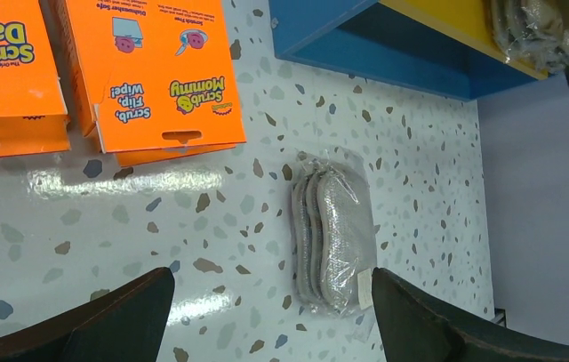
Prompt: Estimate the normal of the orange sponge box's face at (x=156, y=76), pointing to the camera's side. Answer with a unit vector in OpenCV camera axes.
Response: (0.62, -0.13, -0.77)

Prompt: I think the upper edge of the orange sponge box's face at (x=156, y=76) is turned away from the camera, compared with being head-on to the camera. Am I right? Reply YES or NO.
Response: YES

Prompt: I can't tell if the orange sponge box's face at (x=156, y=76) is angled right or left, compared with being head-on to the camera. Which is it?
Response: right

